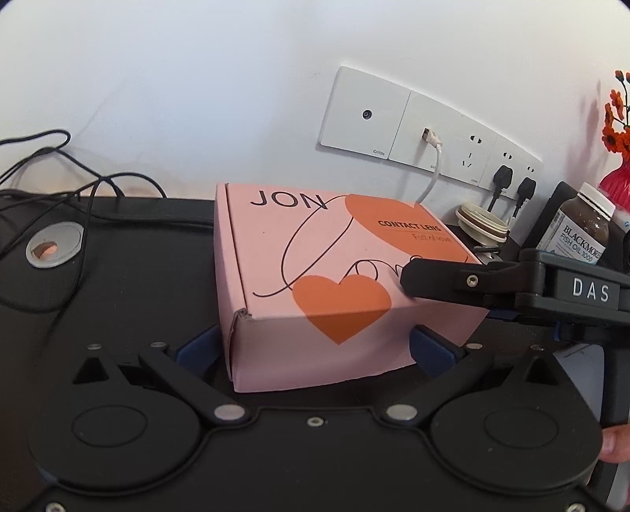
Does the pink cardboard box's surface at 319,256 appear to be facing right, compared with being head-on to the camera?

yes

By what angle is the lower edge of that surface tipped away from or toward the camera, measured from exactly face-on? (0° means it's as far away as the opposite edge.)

51° toward

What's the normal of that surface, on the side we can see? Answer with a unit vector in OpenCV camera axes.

x=0.21, y=-0.76, z=-0.61

